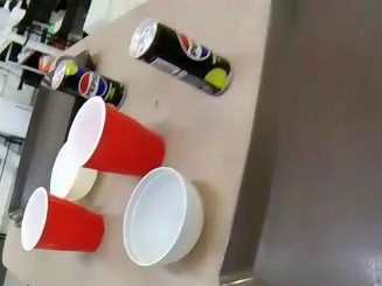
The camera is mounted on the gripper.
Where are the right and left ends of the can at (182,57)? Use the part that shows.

(229,84) and (134,33)

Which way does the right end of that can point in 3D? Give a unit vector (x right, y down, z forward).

x=0.75, y=0.34, z=0.56

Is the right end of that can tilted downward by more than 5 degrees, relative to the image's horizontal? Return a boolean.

True

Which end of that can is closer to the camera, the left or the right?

Left.

